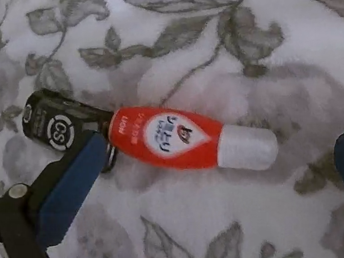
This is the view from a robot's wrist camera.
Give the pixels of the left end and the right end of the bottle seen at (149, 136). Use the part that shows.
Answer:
(24, 106) and (277, 152)
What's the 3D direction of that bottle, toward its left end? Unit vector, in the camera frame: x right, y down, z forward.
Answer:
(-0.95, -0.14, 0.28)
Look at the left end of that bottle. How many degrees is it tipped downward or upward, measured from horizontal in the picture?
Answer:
10° up
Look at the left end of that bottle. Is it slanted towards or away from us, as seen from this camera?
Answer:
away
